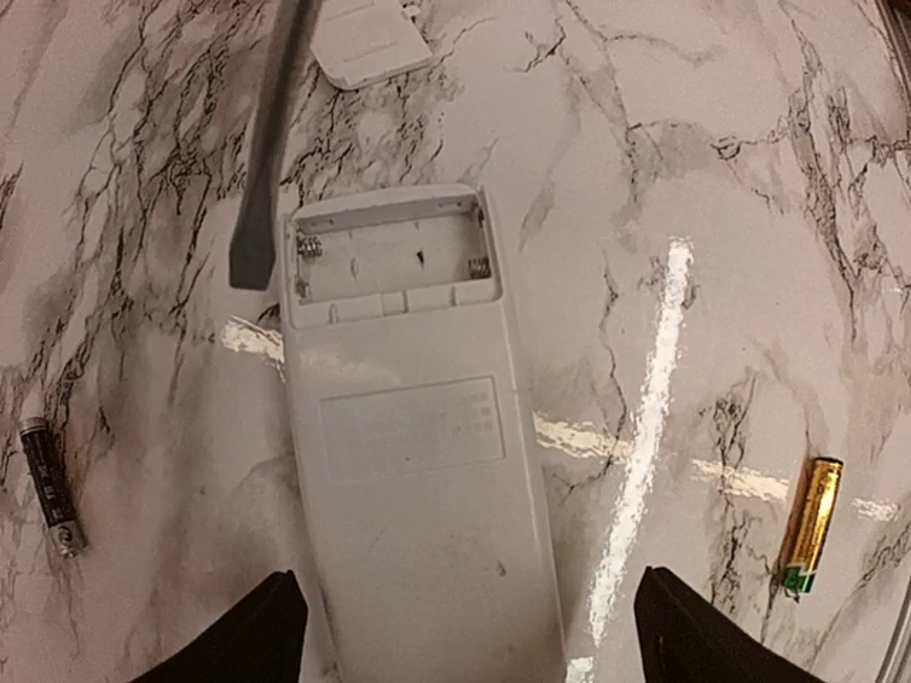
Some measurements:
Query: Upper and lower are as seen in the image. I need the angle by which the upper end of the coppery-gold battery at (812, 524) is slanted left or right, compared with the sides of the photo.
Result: 14 degrees right
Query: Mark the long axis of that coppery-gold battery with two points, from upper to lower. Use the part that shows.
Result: (827, 457) and (793, 590)
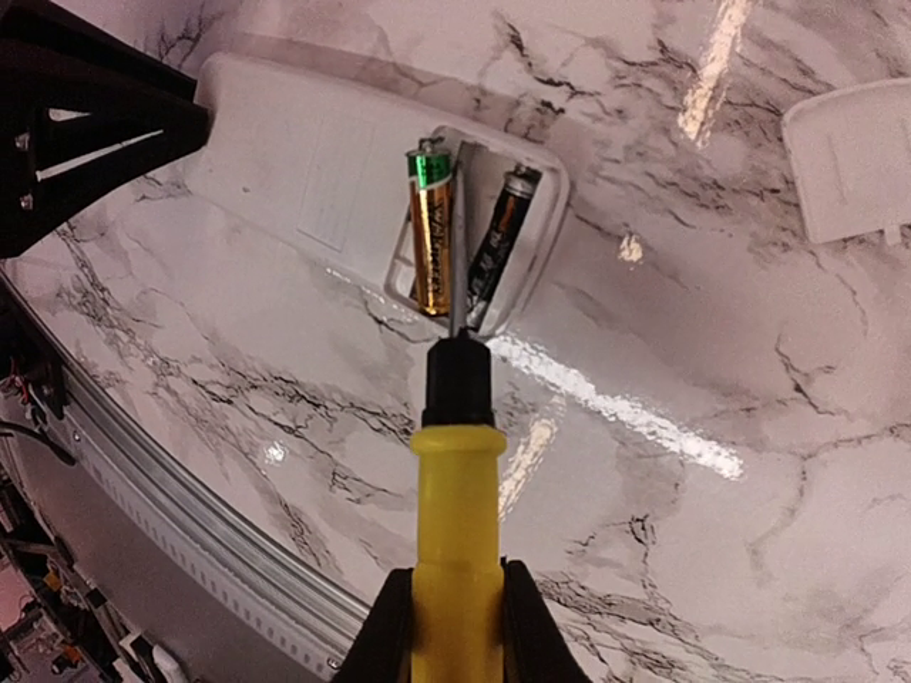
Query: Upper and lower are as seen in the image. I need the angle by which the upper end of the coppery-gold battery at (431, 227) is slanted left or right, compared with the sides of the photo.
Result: 0 degrees
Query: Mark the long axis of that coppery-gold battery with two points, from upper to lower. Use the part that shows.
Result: (431, 138) and (432, 316)
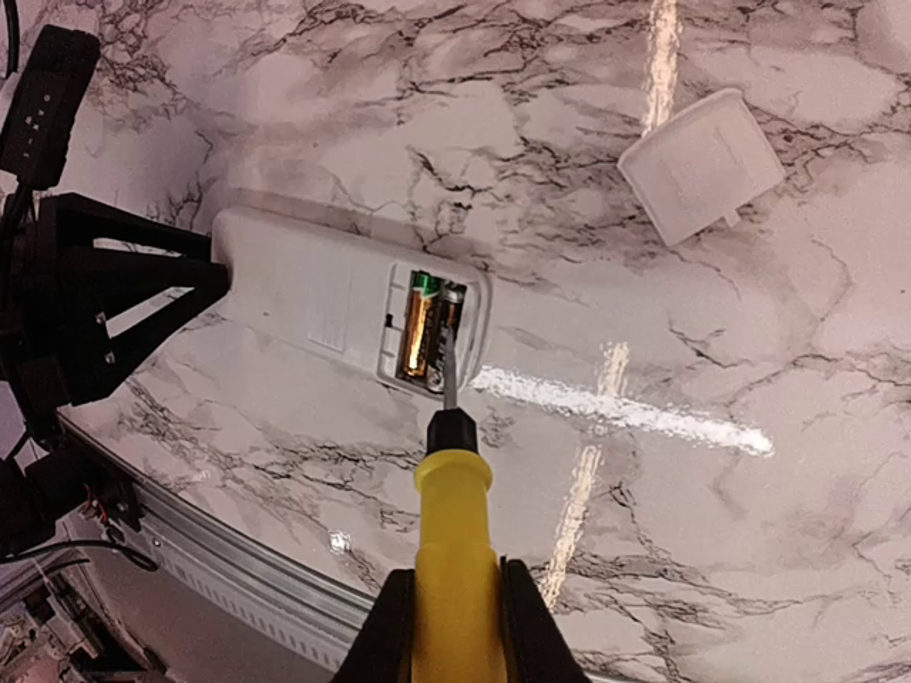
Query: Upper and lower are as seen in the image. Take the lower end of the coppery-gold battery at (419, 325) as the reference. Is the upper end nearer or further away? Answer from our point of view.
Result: Nearer
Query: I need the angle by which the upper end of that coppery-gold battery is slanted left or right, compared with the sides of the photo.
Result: 9 degrees right
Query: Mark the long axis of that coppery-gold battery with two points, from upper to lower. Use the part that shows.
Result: (428, 273) and (411, 378)
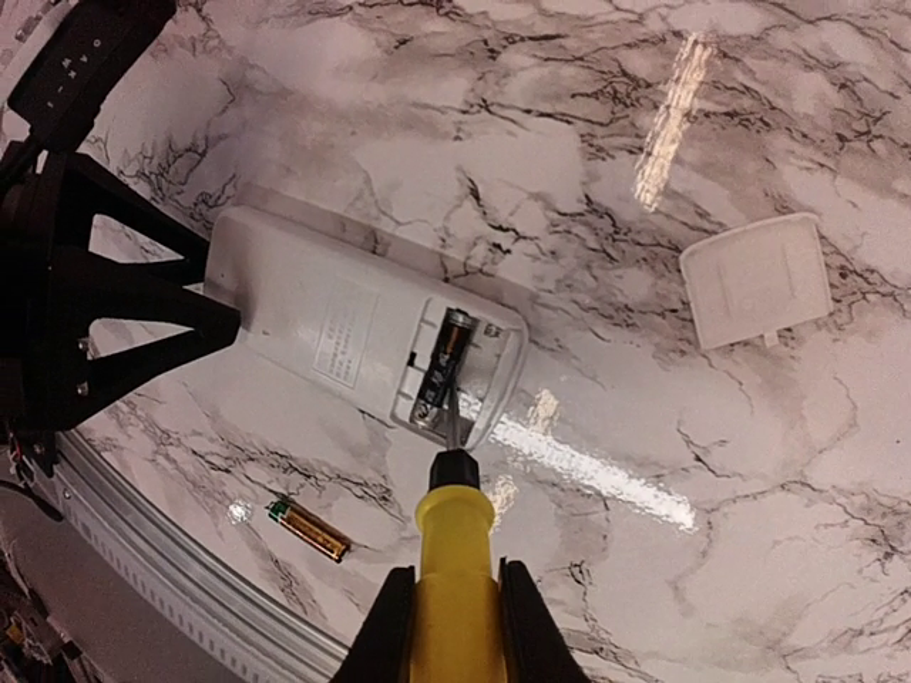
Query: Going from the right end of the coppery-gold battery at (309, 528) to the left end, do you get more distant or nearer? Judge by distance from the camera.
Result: More distant
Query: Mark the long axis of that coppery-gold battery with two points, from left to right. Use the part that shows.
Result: (271, 502) and (347, 552)
